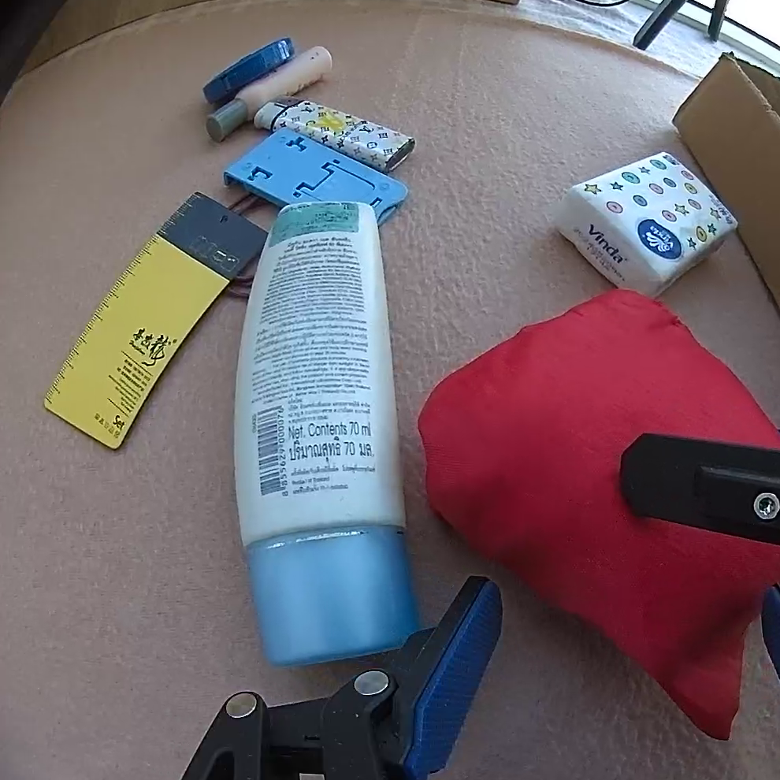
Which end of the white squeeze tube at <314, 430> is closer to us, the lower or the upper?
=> lower
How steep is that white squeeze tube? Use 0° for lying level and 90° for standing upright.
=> 2 degrees
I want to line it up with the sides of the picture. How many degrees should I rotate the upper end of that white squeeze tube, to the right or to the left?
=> turn it right by 2 degrees
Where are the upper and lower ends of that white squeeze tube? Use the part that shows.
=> <330, 201> and <345, 657>
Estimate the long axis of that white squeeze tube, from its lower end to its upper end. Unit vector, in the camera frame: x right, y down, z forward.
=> (-0.08, -0.89, 0.45)
